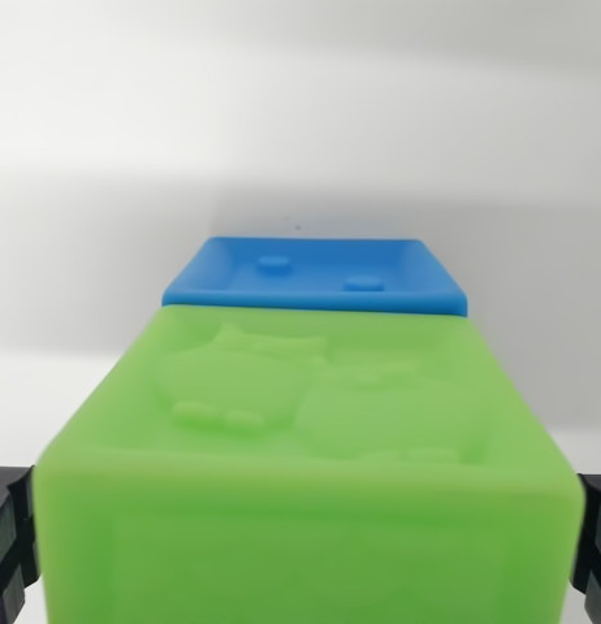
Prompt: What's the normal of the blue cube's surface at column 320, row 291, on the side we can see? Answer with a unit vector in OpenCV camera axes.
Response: [0.01, -0.96, -0.29]

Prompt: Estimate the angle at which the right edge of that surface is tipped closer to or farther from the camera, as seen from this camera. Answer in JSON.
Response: {"direction": "farther", "degrees": 3}

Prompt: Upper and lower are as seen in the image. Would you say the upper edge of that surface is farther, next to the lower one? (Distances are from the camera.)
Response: Yes

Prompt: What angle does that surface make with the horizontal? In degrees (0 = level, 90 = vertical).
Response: 90 degrees

